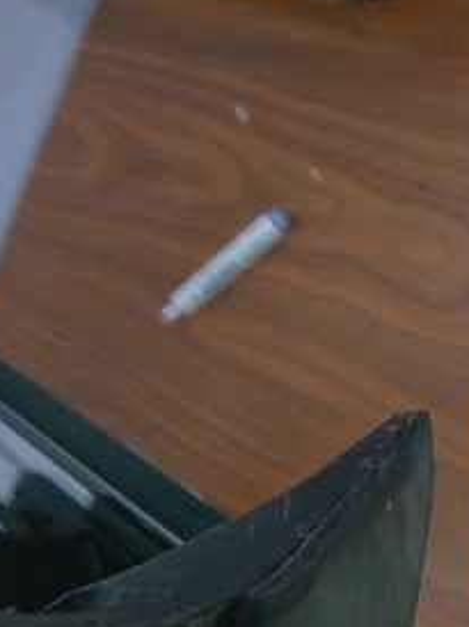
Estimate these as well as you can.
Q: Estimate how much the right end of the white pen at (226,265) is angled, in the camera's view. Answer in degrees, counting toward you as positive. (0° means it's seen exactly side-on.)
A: 36
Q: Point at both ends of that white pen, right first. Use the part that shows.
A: (288,212) and (163,321)
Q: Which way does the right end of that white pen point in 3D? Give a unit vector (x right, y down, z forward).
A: [0.60, -0.53, -0.60]
